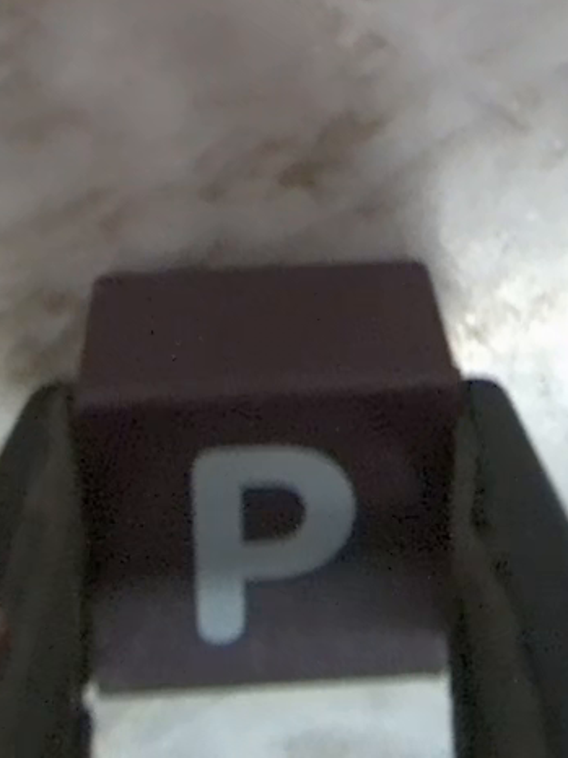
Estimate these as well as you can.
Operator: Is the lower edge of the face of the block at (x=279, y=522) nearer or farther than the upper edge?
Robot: Farther.
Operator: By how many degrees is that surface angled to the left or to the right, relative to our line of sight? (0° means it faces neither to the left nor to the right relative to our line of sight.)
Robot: 4° right.
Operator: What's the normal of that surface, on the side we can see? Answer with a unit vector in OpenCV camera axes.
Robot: x=0.05, y=0.59, z=-0.81
